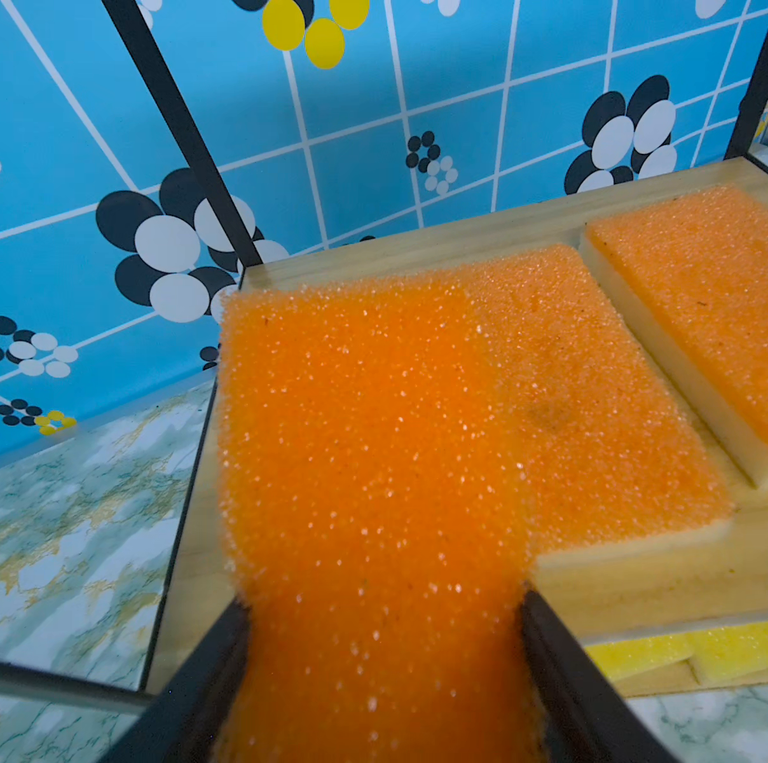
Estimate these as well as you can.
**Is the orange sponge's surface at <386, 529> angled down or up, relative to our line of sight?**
Up.

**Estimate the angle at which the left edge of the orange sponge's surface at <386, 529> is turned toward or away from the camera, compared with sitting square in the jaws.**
Toward the camera by 2°.

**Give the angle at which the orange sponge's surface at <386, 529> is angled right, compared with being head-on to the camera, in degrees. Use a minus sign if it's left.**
3

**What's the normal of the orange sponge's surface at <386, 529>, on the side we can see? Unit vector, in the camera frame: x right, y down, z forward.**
(0.04, -0.46, -0.89)

